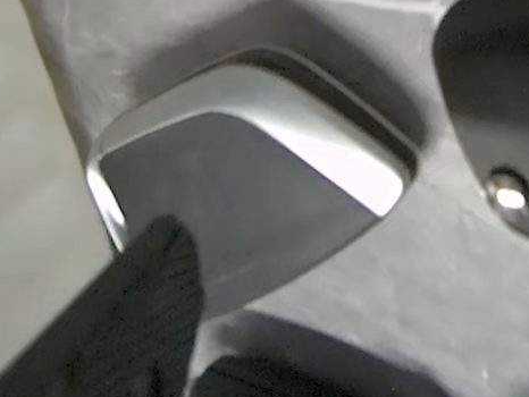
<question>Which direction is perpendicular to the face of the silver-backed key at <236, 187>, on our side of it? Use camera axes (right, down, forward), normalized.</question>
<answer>(-0.58, 0.57, -0.58)</answer>
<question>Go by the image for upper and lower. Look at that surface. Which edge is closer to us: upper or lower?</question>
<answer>Upper.</answer>
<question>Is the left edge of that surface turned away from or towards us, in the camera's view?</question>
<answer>Away.</answer>
